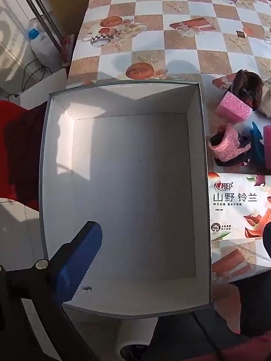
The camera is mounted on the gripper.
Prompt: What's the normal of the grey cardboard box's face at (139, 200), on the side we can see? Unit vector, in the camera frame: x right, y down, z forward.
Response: x=-0.12, y=-0.06, z=-0.99

